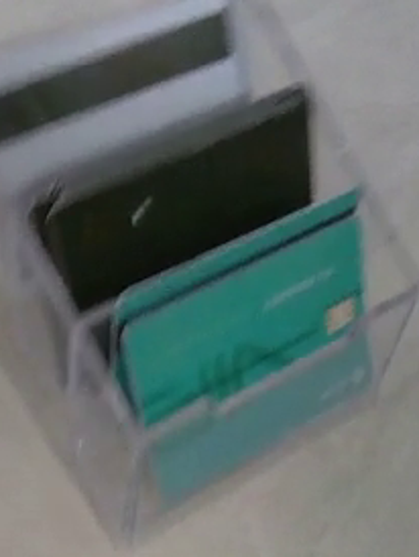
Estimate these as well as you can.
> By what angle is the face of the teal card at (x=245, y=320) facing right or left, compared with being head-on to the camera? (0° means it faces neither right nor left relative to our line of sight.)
Right by 43°
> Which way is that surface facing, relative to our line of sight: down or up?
Down
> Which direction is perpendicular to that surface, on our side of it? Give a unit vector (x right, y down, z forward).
[0.64, 0.13, -0.76]
